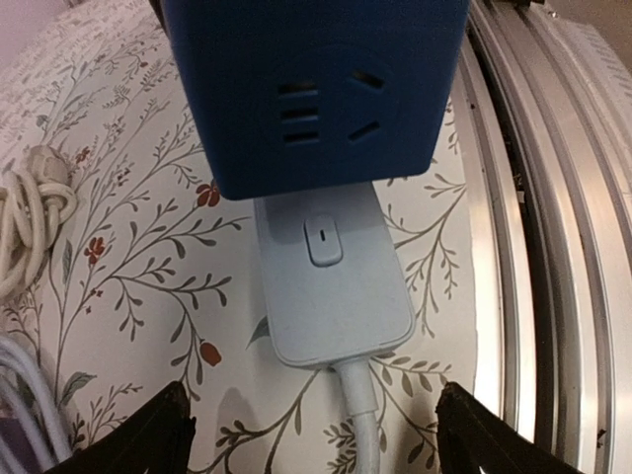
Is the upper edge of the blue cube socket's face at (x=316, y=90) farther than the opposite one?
no

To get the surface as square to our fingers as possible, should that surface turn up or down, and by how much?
turn it 30° up

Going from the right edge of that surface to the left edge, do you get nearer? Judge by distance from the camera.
yes

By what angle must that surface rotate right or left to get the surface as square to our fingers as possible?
turn it 10° left

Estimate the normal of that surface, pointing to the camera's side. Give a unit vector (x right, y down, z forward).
(0.15, 0.81, -0.56)

